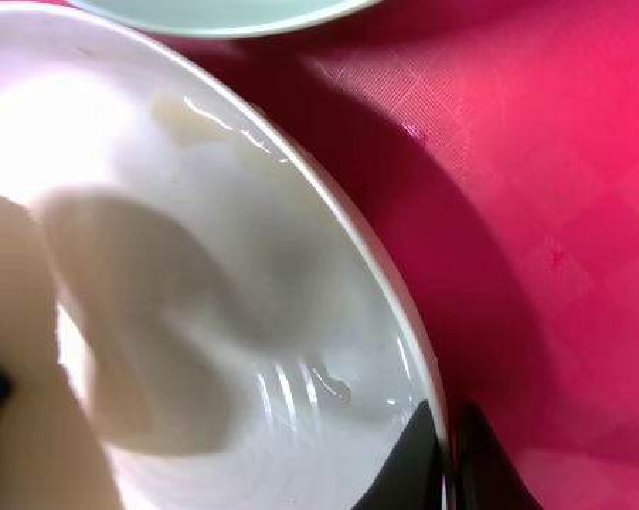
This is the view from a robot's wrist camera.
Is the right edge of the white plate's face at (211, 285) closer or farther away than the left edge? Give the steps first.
Normal (right, down, forward): x=-0.52, y=0.23, z=-0.82
Result: closer

